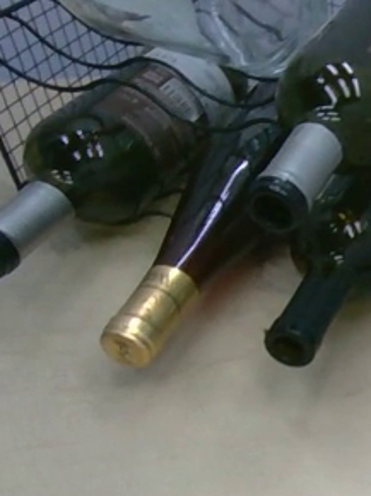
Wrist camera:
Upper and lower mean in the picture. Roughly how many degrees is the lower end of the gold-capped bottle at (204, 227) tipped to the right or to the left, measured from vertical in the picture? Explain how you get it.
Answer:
Ends: lower (130, 367); upper (278, 89)
Result: 28° left.
